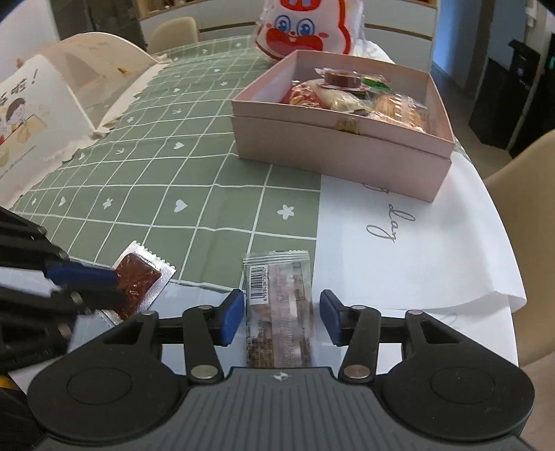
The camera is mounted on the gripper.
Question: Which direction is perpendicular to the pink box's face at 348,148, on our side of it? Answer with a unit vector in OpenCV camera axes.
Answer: (-0.36, 0.71, -0.61)

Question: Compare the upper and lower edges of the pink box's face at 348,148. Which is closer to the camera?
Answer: Upper.

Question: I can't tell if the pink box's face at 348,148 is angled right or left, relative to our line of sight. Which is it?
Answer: Left.

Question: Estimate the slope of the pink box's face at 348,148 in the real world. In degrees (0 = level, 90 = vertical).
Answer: 85 degrees.

